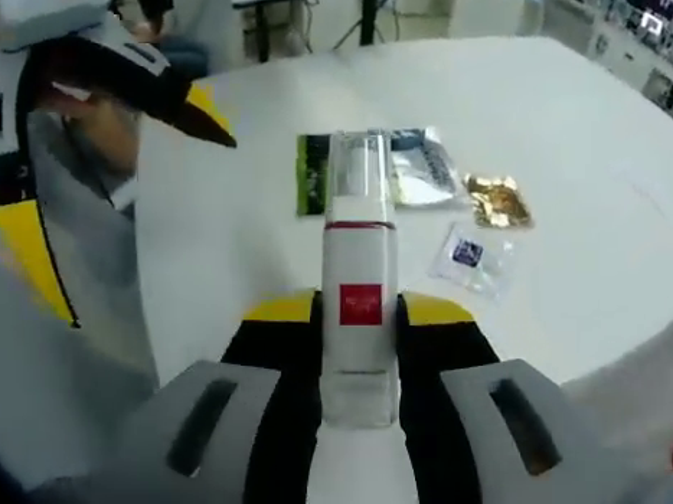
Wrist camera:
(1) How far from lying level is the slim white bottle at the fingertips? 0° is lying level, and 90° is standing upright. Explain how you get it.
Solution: Ends: lower [361, 428]; upper [358, 130]
Axis, upper to lower (right, down, forward): x=-0.01, y=0.99, z=-0.16
Up: x=0.00, y=-0.52, z=-0.86
Result: 22°
